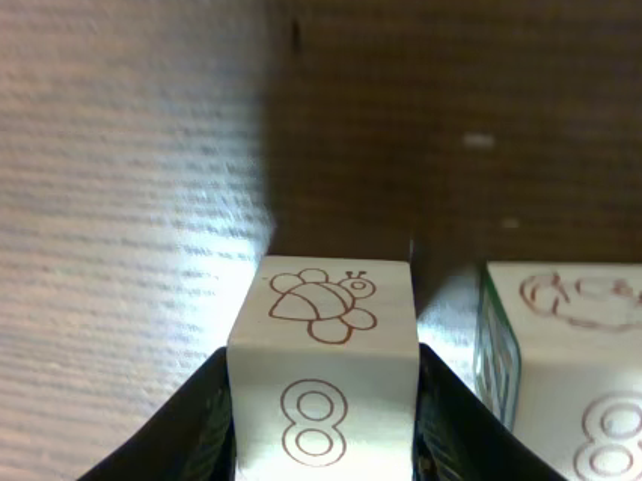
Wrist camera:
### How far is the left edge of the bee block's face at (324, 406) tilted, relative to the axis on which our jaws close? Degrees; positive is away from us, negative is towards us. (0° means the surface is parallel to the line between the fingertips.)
3

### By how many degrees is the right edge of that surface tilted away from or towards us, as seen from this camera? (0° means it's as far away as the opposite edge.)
Towards us by 3 degrees.

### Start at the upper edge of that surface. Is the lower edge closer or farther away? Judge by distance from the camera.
Farther away.

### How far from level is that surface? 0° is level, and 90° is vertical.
6 degrees.

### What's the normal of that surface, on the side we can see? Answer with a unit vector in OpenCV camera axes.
x=-0.04, y=0.36, z=-0.93

